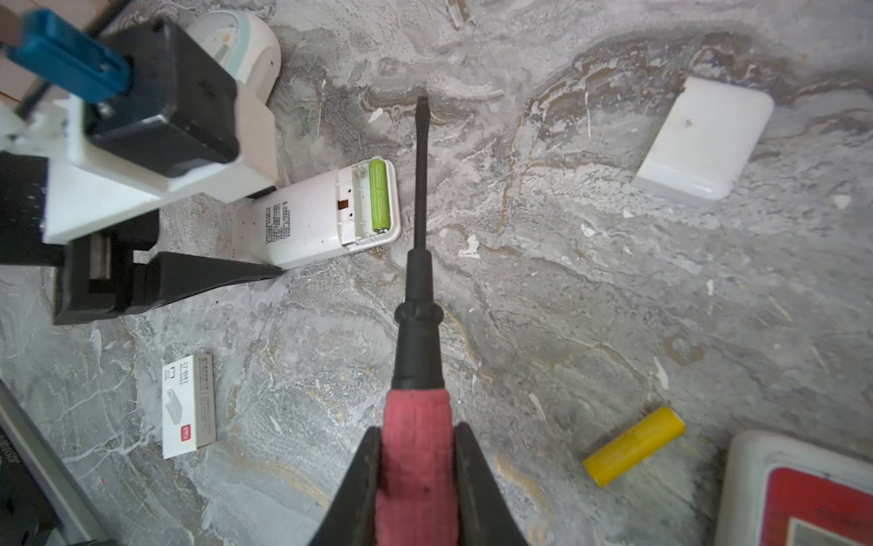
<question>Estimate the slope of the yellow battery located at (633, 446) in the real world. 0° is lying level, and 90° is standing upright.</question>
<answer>1 degree.</answer>
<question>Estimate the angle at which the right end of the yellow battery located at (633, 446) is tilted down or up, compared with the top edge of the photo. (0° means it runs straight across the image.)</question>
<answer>36 degrees up.</answer>
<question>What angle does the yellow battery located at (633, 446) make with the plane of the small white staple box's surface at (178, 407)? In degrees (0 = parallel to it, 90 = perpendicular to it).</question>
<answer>0 degrees.</answer>
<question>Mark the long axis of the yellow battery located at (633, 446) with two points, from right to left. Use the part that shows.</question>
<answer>(677, 414) and (591, 476)</answer>
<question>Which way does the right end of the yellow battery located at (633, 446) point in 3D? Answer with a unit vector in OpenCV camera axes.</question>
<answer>[0.78, -0.63, -0.07]</answer>
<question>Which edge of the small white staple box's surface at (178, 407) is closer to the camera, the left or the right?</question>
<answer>Right.</answer>
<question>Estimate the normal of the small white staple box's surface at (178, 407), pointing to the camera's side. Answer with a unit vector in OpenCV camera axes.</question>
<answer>[-0.25, -0.20, -0.95]</answer>
